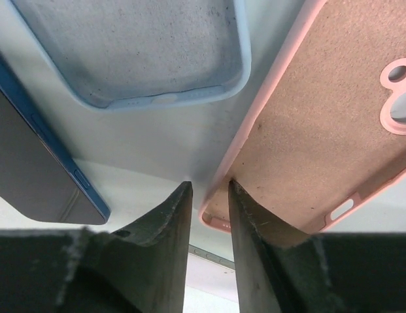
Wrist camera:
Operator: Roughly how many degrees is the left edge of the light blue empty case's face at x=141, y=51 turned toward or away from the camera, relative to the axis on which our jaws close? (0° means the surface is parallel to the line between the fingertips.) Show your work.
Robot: Normal (right, down, forward): (-0.15, 0.67, -0.72)
Line between the fingertips: (1.00, -0.01, -0.04)
Result: 7° away from the camera
